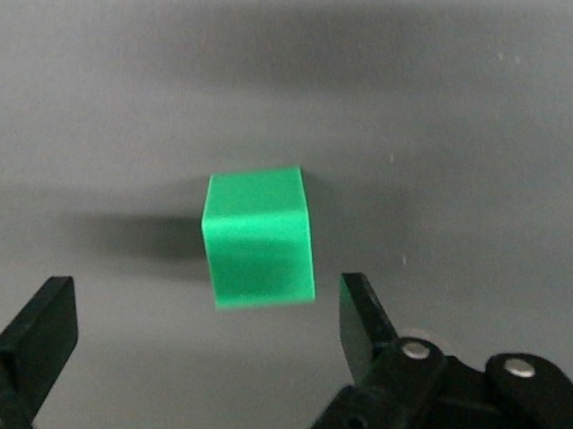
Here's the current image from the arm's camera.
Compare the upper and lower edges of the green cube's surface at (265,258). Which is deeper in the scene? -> lower
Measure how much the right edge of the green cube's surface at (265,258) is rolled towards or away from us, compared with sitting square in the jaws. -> 2 deg towards
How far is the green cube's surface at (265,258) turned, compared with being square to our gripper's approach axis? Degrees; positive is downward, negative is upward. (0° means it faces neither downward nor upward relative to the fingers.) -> 14
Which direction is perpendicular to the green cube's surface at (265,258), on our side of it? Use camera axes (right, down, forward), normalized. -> [0.04, 0.50, -0.87]
